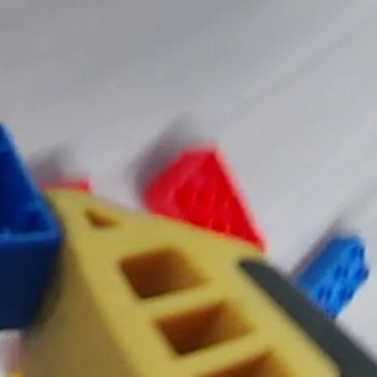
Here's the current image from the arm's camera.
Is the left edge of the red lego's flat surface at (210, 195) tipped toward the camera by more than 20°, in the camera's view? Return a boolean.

true

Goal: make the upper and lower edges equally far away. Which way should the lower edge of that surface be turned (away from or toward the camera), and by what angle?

turn it 2° toward the camera

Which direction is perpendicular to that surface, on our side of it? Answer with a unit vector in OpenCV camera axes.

[0.59, 0.02, -0.81]

